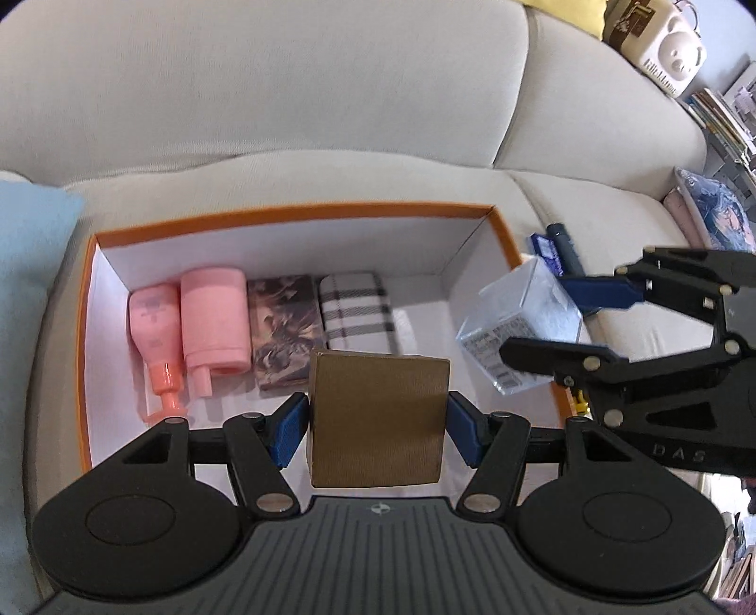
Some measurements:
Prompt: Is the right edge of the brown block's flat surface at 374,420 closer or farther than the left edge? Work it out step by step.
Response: Normal (right, down, forward): [0.15, -0.05, -0.99]
Result: farther

